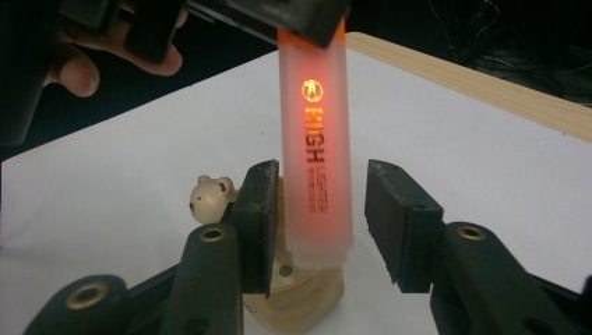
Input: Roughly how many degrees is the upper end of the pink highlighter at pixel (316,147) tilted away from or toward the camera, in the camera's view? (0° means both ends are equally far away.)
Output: 2° toward
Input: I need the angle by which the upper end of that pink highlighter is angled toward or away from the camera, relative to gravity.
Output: 38° away
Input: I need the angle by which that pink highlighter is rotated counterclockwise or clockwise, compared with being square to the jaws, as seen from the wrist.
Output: 3° counterclockwise
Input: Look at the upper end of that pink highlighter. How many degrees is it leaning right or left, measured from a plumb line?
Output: 4° right
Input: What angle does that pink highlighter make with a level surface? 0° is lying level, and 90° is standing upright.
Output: 51°
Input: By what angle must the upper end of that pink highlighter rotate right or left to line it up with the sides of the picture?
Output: turn it 2° right
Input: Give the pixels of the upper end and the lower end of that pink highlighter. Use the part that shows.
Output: (311,22) and (321,267)
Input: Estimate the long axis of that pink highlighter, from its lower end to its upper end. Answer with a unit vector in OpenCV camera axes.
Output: [-0.04, -0.99, -0.10]
